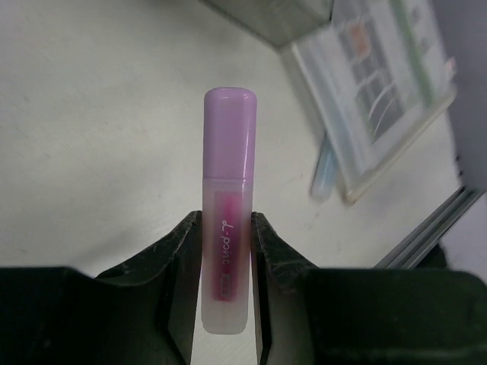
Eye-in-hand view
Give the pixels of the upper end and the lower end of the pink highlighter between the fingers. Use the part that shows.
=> (231, 88) and (223, 333)
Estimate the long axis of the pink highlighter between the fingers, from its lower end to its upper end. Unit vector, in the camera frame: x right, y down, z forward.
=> (0.04, -0.99, -0.15)
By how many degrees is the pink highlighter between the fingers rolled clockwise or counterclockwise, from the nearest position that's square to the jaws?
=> 3° clockwise.
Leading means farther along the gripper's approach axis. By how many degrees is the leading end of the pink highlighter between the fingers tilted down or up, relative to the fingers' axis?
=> 48° up.
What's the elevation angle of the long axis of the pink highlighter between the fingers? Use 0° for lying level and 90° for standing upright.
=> 9°.
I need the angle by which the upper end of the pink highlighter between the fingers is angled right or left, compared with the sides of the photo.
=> 2° right.
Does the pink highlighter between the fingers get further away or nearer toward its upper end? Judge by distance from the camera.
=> Nearer.
